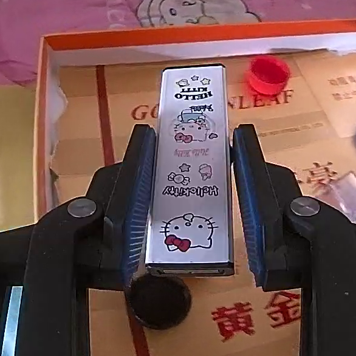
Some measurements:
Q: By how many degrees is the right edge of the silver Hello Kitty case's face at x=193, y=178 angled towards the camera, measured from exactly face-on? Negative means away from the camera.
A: 6
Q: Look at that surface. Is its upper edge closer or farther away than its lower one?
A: farther away
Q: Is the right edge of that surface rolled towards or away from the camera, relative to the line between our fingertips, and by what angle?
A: 6° towards
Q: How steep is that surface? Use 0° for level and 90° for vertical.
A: 13°
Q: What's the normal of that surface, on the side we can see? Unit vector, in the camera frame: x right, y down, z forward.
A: [-0.13, -0.47, -0.88]
